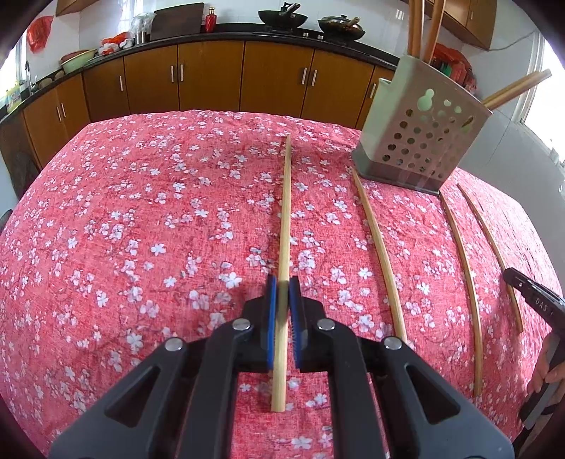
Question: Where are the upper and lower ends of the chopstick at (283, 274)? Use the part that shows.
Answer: (288, 134) and (277, 411)

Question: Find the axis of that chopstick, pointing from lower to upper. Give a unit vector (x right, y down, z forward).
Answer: [0.04, -0.77, 0.64]

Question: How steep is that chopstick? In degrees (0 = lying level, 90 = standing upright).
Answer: 0 degrees

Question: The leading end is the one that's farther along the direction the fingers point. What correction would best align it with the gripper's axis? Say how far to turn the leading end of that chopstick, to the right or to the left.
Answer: Turn it to the left by 3 degrees

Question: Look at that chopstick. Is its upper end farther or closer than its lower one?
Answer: Farther

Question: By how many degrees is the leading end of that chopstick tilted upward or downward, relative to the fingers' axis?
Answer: Upward by 35 degrees

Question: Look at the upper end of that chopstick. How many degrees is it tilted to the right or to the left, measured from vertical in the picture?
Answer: To the right by 2 degrees

